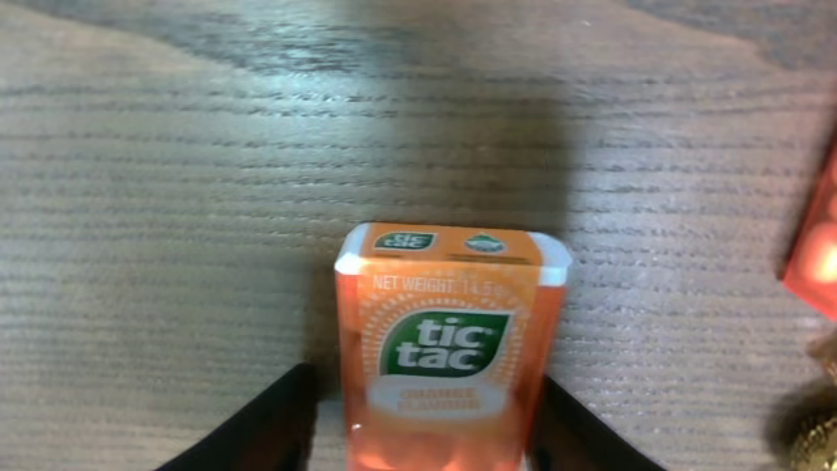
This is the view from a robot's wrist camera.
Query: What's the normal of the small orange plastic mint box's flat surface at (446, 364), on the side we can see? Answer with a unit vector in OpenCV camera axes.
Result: (0.03, 0.37, -0.93)
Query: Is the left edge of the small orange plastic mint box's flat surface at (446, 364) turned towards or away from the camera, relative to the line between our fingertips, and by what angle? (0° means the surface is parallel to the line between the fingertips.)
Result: Towards the camera by 4 degrees
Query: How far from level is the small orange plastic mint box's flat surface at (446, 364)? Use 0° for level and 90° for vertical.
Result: 2 degrees
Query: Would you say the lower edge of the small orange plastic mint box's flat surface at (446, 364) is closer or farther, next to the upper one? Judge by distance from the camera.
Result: Farther
